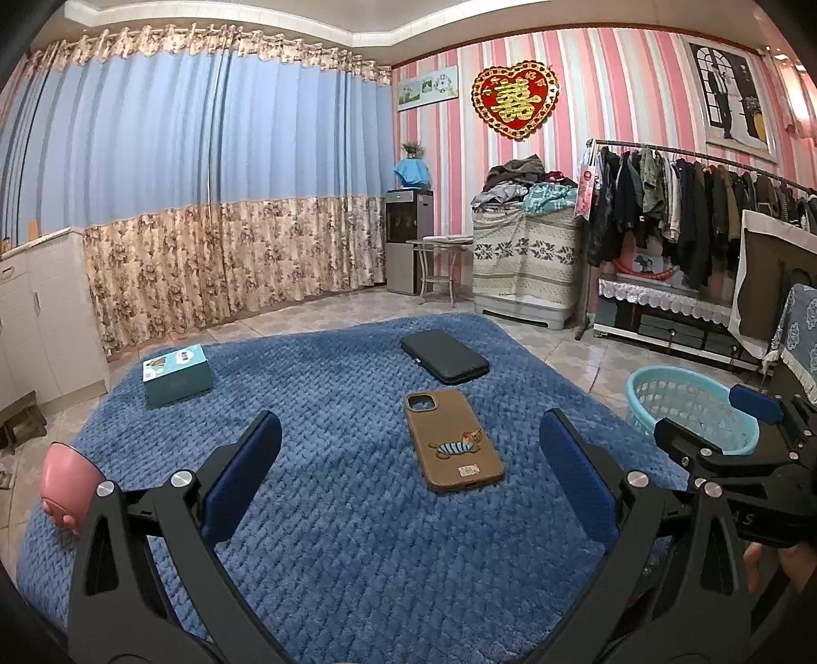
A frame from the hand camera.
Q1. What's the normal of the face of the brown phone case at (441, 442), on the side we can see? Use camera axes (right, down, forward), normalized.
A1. (0.02, -0.92, -0.39)

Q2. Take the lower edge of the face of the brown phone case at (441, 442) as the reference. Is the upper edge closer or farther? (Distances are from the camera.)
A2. farther

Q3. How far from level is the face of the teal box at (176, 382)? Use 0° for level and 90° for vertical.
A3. 90 degrees

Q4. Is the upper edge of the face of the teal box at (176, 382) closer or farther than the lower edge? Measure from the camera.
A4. closer

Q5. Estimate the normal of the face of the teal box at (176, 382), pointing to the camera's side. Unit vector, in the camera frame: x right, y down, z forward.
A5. (0.68, 0.25, -0.68)

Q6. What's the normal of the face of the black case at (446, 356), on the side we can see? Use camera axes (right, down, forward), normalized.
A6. (-0.04, -0.91, -0.42)

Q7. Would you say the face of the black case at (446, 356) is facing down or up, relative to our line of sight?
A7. up

